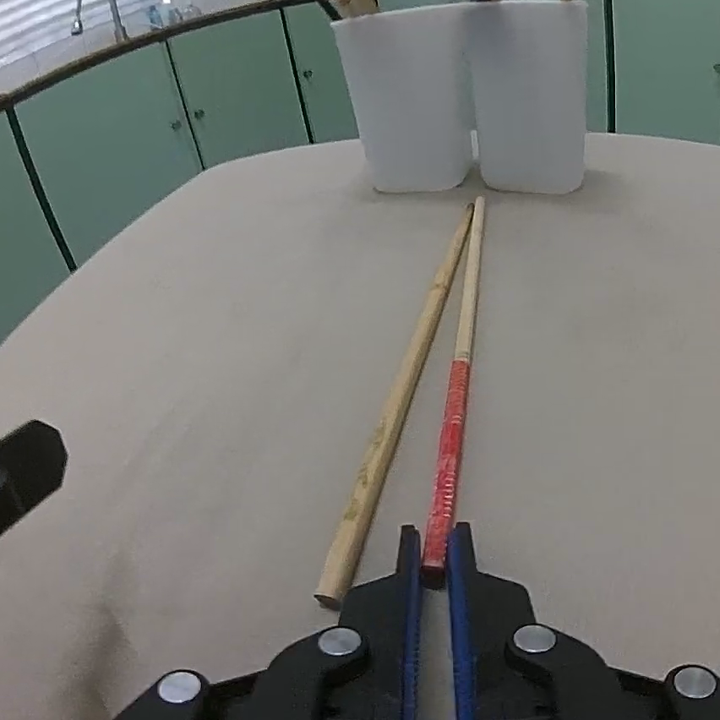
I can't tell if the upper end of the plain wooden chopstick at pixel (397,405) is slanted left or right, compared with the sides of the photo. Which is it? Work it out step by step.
Ends: upper (471,205); lower (326,606)
Result: Right.
